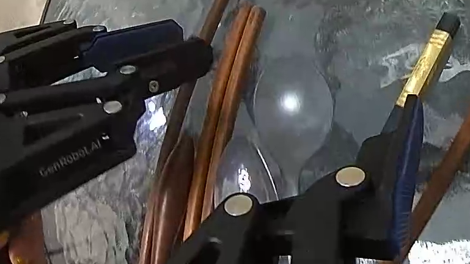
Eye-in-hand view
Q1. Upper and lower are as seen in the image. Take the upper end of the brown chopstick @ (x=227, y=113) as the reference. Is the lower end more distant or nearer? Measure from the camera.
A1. Nearer

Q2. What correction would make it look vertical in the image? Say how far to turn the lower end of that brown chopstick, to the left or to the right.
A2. Turn it 15 degrees to the right

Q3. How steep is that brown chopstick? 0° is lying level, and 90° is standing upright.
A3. 1 degree

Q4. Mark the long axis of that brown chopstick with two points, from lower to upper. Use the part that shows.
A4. (x=204, y=220) and (x=262, y=8)

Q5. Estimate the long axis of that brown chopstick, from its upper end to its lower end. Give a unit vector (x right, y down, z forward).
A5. x=-0.29, y=0.95, z=-0.09

